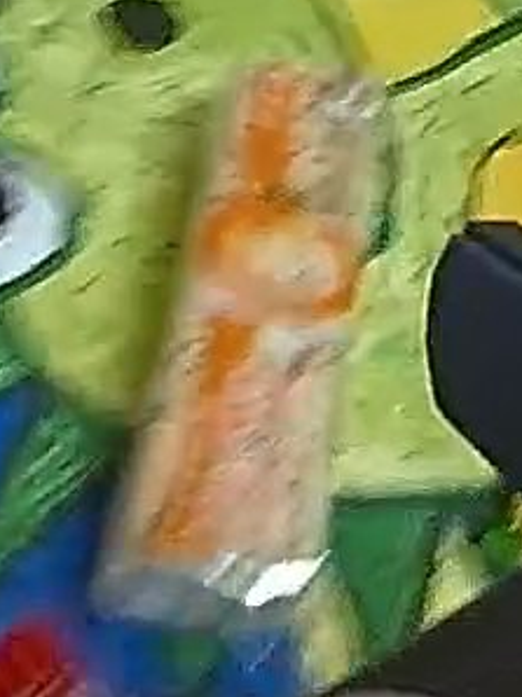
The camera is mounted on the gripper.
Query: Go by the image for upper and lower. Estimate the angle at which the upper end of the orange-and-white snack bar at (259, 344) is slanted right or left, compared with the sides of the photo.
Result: right by 12 degrees
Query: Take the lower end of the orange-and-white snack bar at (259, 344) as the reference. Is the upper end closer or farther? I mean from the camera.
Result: farther
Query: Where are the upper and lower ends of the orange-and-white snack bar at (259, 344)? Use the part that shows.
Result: (317, 53) and (192, 632)
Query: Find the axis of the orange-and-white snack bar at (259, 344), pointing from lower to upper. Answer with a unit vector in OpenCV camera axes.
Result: x=0.16, y=-0.82, z=0.55
